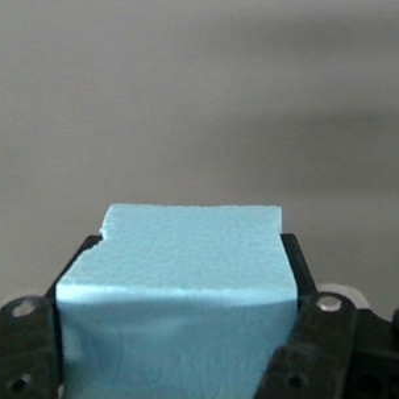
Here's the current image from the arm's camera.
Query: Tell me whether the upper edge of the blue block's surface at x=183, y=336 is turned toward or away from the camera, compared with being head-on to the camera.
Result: Toward.
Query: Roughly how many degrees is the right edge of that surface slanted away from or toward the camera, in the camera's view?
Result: Toward by 6 degrees.
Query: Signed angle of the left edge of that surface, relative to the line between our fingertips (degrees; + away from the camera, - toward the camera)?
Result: 1
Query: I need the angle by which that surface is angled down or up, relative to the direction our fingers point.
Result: Down by 2 degrees.
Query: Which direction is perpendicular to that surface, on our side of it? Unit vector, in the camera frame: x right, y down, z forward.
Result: [-0.07, 0.33, -0.94]
